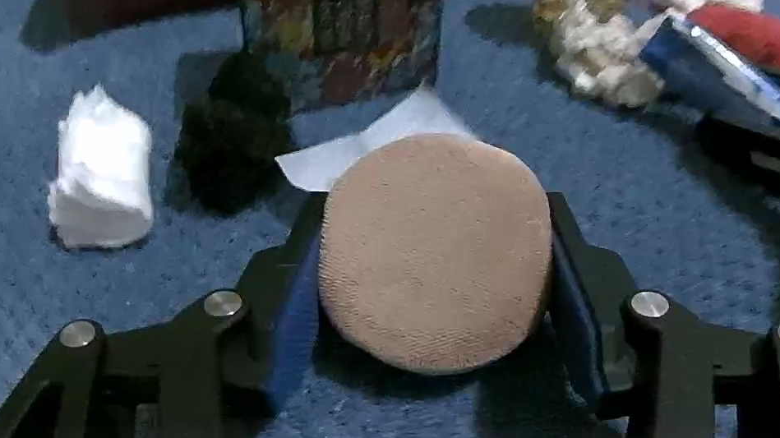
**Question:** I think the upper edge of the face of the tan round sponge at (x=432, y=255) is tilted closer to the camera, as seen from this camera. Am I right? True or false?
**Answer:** False.

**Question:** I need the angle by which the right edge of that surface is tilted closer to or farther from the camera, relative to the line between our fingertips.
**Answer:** Closer to the camera by 3°.

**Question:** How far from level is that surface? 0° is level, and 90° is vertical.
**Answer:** 25°.

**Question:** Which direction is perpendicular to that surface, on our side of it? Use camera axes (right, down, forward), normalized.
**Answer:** x=-0.11, y=-0.26, z=-0.96

